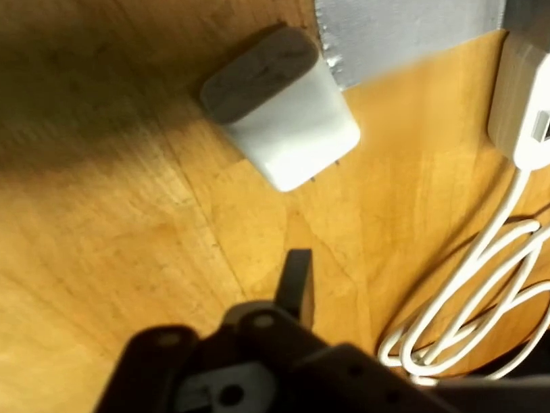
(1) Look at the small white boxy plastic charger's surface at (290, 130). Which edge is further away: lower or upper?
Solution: Lower
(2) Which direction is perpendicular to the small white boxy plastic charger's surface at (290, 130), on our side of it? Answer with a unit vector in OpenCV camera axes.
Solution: [0.36, 0.66, -0.67]
